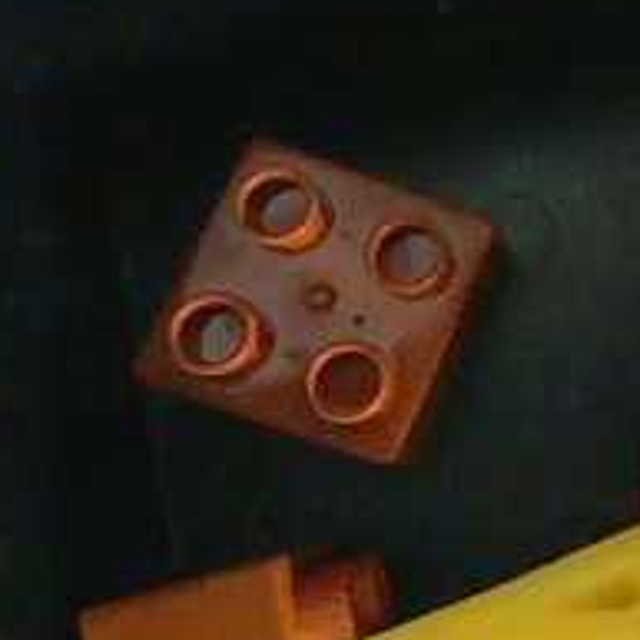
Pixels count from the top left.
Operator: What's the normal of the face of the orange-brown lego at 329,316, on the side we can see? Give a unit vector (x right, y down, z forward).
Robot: [-0.15, -0.05, -0.99]
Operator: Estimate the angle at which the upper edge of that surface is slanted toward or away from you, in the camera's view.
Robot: 3° away from me
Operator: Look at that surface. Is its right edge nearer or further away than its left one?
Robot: Nearer
